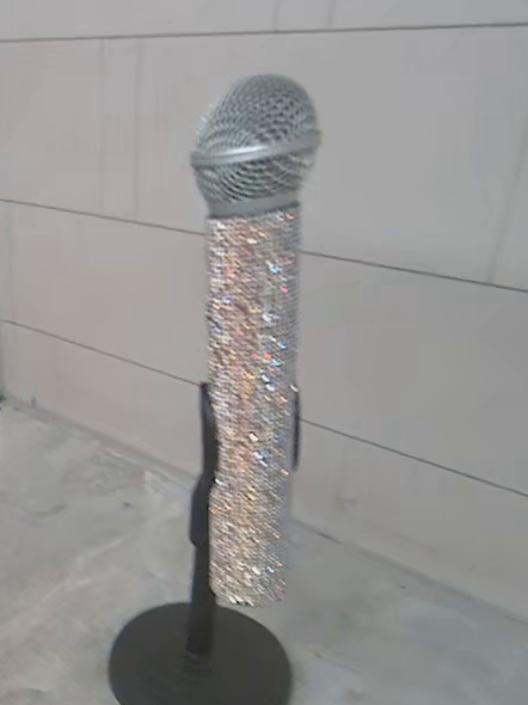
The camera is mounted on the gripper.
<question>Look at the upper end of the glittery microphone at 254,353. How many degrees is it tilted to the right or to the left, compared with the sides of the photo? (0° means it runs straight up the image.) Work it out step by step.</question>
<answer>Ends: upper 255,75; lower 252,605
Result: 0 deg</answer>
